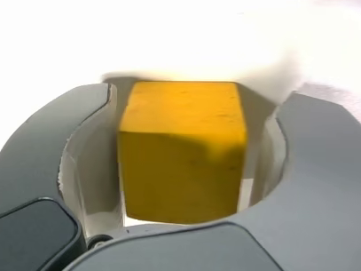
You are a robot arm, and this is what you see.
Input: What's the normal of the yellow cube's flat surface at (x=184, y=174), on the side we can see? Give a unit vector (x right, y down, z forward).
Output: x=-0.03, y=0.47, z=-0.88
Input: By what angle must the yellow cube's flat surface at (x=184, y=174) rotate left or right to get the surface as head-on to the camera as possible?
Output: turn it right by 2 deg
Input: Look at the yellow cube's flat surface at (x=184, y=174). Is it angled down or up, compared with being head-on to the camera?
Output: down
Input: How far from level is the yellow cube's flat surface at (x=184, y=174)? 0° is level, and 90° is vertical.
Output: 6 deg
